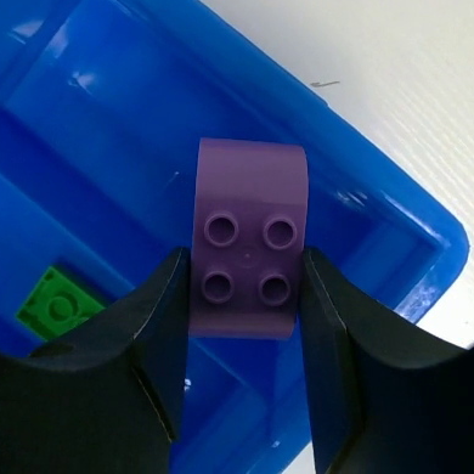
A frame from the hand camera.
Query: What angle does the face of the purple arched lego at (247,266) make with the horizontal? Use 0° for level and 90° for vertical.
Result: 9°
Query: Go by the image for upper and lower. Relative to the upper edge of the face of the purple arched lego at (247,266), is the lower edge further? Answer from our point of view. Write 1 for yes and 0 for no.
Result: 1
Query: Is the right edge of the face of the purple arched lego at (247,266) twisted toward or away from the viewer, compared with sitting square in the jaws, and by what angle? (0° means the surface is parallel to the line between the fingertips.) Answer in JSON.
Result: {"direction": "away", "degrees": 3}
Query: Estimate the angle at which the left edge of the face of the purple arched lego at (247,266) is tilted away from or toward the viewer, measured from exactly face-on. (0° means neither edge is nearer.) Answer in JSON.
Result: {"direction": "toward", "degrees": 3}
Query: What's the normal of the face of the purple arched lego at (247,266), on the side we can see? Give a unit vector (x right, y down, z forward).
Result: (0.03, 0.25, -0.97)
